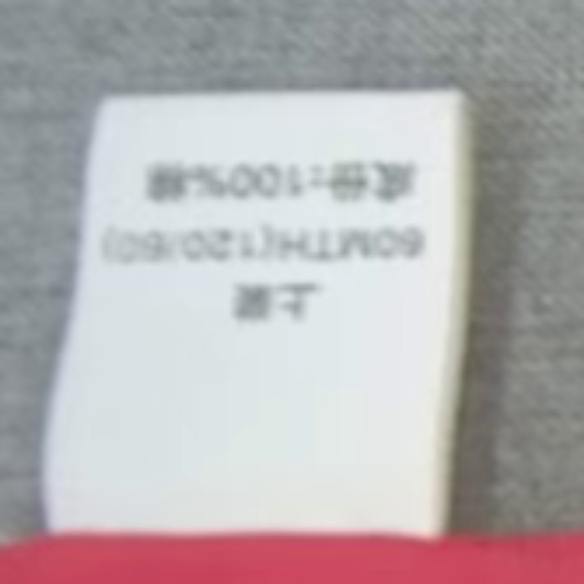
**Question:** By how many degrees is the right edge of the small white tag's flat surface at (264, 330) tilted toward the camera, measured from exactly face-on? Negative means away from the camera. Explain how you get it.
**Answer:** Normal (right, down, forward): [-0.47, -0.42, -0.78]
Result: 32

